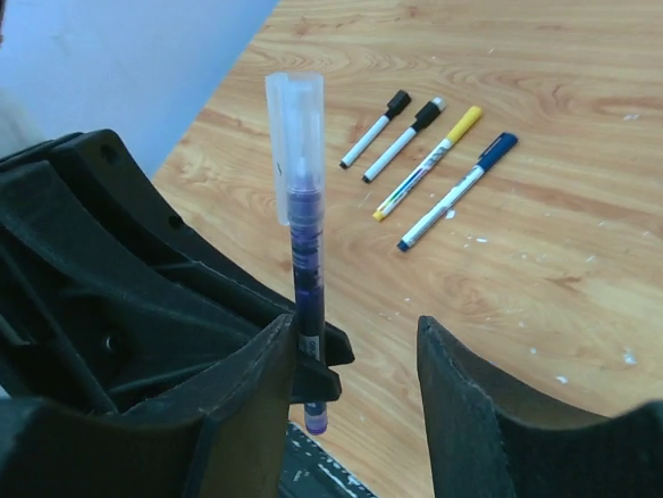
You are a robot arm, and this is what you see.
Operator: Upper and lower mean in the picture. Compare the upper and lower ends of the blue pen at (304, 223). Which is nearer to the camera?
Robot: upper
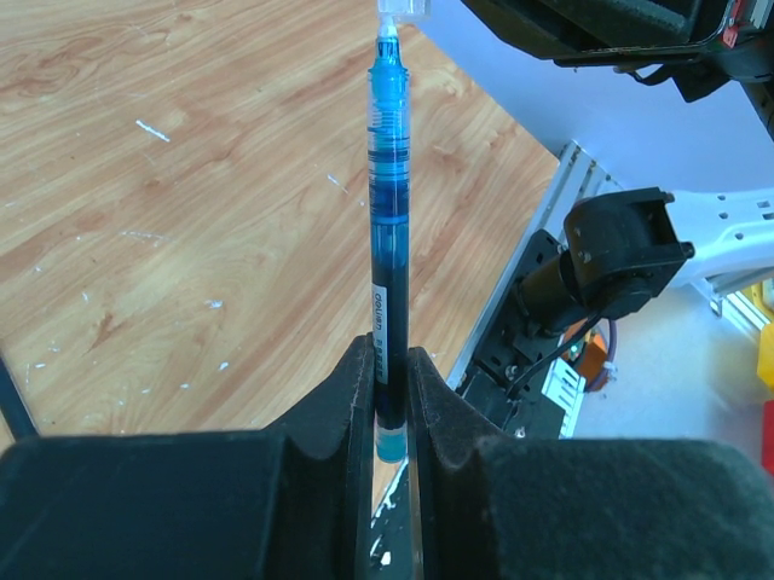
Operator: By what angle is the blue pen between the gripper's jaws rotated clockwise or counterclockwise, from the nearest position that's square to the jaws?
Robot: 1 degree CCW
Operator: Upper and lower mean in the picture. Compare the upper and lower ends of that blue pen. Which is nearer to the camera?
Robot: upper
